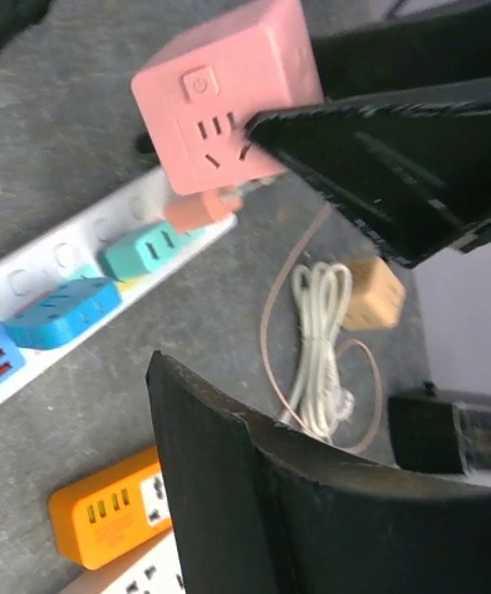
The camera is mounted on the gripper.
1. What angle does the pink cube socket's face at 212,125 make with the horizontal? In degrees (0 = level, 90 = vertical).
78 degrees
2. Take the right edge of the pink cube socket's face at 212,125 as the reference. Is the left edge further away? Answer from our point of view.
yes
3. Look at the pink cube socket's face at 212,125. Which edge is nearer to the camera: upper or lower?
upper
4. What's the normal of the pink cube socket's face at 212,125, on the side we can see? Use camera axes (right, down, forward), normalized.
x=-0.25, y=0.60, z=-0.76
